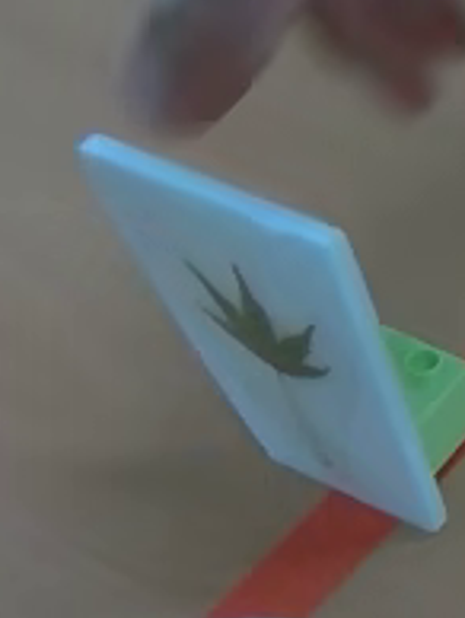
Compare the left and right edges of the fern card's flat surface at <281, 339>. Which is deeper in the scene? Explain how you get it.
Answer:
Normal (right, down, forward): (-0.62, 0.69, -0.38)
Result: left
